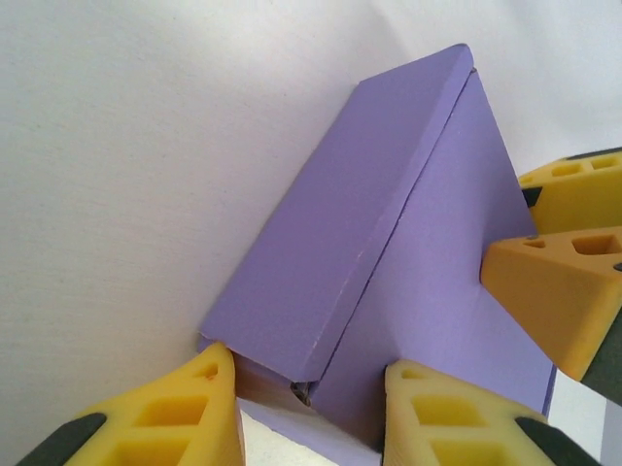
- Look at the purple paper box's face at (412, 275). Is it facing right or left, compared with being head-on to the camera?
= Right
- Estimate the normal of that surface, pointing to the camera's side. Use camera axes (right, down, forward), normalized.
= [0.66, 0.07, -0.75]
